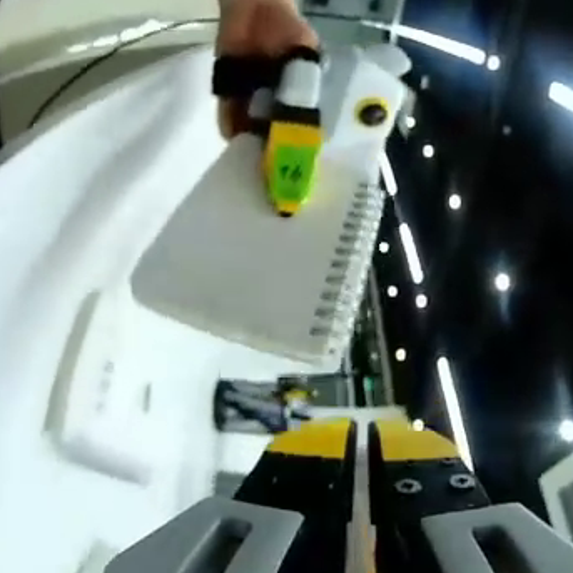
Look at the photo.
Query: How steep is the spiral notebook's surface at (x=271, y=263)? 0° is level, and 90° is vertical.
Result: 82°.
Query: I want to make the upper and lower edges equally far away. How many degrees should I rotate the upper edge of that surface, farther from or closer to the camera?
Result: Turn it closer to the camera by 39°.
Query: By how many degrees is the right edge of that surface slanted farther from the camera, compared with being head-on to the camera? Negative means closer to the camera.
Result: 5
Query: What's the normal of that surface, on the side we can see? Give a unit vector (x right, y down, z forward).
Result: x=0.10, y=-0.58, z=-0.81
